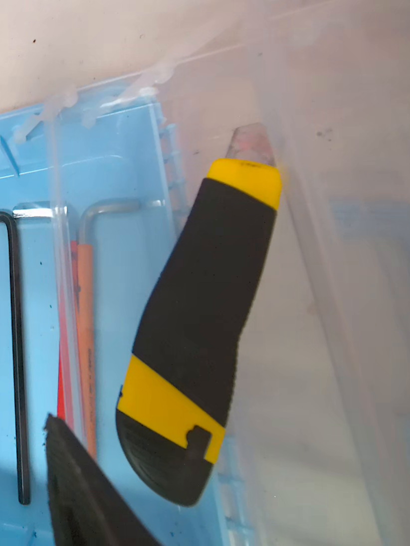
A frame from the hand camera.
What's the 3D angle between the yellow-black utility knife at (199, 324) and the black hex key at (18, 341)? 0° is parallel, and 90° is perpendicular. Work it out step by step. Ends: lower (148, 489); upper (249, 159)
Axis, upper to lower (right, down, forward): (-0.26, 0.92, -0.31)
Other ends: upper (12, 208); lower (24, 505)
Other axis, lower to upper: (-0.15, -0.97, 0.17)
Result: 25 deg
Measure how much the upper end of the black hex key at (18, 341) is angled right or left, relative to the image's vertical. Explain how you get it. Ends: upper (12, 208); lower (24, 505)
Result: left by 2 deg
